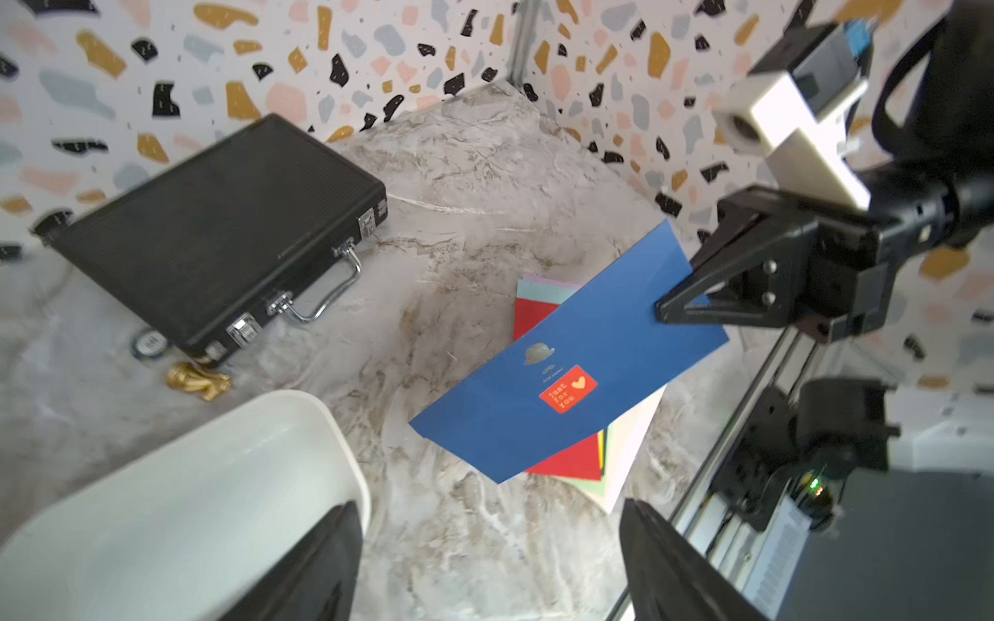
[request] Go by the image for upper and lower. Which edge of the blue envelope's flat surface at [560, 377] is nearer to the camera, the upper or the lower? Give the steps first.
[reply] Normal (right, down, forward): (0.06, 0.50, -0.86)
Result: Upper.
